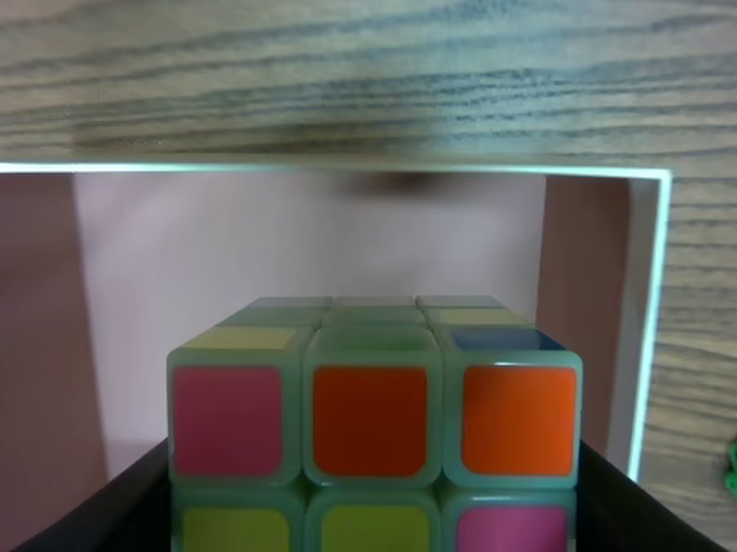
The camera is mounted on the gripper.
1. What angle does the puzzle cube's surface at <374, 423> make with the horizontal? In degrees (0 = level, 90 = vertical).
10°
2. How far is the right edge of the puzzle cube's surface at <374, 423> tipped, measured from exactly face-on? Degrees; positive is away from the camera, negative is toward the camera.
1
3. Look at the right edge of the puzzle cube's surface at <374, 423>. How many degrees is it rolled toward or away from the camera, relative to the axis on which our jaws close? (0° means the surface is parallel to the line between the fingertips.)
1° away
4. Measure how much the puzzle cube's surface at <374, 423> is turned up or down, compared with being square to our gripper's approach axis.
21° up
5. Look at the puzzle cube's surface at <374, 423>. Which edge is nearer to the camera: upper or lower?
upper
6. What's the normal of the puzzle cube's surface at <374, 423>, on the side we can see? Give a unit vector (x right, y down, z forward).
(0.01, 0.08, -1.00)
